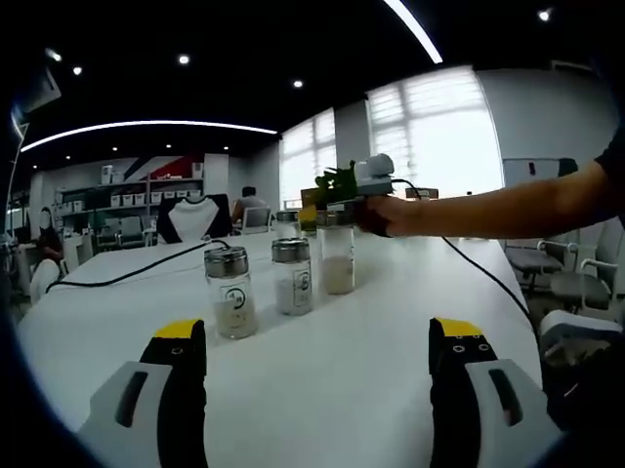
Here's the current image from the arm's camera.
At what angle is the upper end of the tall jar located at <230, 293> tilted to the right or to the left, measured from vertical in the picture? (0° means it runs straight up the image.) to the left by 9 degrees
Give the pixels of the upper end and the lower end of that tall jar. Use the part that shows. <225, 247> and <239, 338>
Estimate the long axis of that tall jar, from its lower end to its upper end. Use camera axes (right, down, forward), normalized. x=-0.06, y=-1.00, z=-0.04
